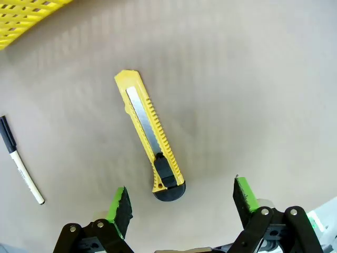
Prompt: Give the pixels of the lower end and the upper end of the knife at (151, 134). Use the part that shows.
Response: (178, 198) and (125, 69)

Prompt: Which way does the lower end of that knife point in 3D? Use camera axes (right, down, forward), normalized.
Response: x=0.35, y=0.91, z=0.23

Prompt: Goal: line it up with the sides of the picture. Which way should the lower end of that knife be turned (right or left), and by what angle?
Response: turn it 22° left

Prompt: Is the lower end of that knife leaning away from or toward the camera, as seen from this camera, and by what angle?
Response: 15° away

